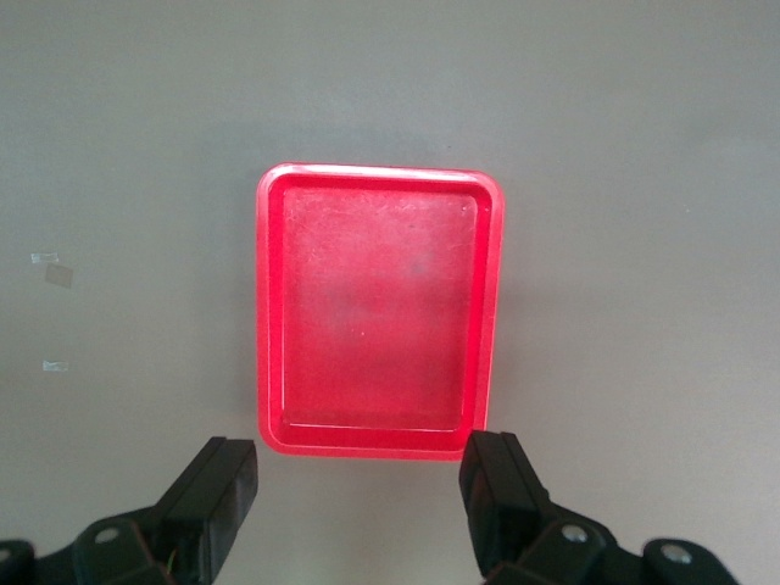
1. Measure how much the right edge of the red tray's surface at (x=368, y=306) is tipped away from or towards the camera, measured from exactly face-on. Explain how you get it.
Normal (right, down, forward): [-0.01, 0.17, -0.98]
Result: 3 deg towards
